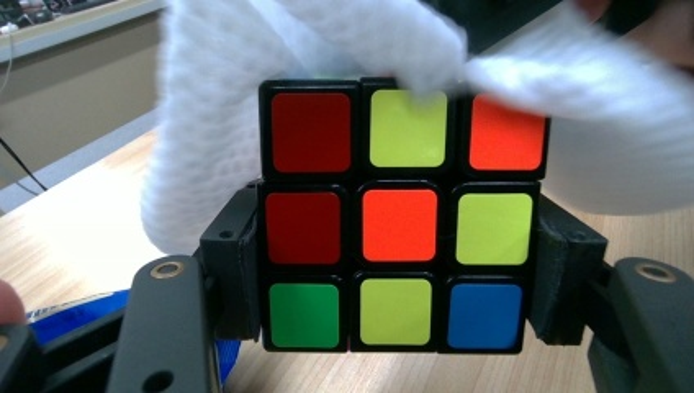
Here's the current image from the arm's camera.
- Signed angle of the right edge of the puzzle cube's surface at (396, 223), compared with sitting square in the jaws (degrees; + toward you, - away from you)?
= 2
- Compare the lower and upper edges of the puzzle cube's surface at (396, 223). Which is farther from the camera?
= the lower edge
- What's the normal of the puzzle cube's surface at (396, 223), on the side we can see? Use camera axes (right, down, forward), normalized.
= x=-0.03, y=0.17, z=-0.98
